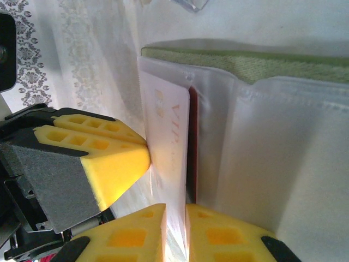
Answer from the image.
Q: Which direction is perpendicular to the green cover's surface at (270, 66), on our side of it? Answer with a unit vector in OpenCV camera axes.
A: x=-0.84, y=0.20, z=-0.51
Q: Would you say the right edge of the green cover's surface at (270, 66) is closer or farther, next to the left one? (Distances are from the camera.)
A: closer
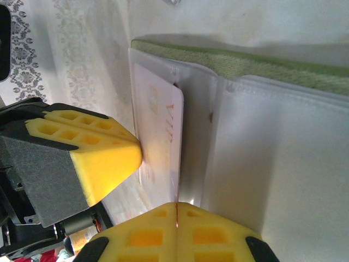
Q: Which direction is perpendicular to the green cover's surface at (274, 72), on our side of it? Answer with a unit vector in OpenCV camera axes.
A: x=-0.82, y=0.33, z=-0.47
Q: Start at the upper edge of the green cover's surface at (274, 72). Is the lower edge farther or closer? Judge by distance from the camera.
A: farther
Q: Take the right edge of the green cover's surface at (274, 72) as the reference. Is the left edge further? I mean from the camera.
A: yes
